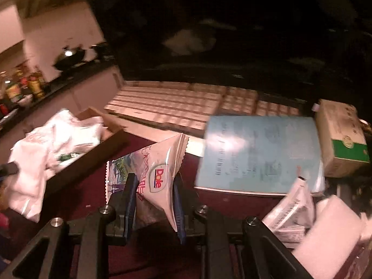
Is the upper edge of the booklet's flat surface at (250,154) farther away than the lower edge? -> yes
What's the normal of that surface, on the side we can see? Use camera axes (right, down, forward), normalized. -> [-0.30, -0.53, -0.79]
